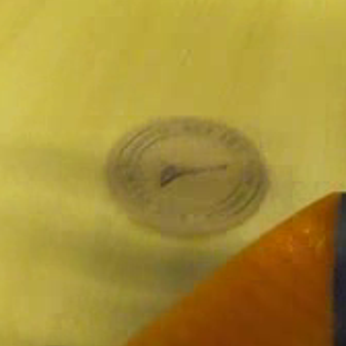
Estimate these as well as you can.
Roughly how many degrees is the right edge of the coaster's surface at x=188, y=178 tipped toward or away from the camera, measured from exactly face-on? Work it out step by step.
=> Normal (right, down, forward): x=-0.04, y=-0.57, z=-0.82
Result: 2 degrees toward
